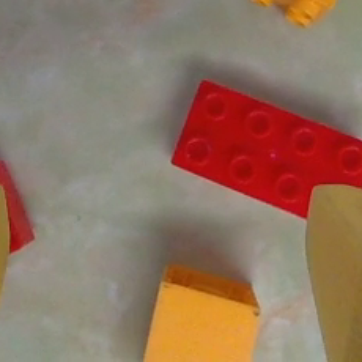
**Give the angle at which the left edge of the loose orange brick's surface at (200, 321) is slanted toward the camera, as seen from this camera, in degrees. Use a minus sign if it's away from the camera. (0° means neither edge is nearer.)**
-1

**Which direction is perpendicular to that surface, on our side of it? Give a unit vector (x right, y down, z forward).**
[-0.04, 0.03, -1.00]

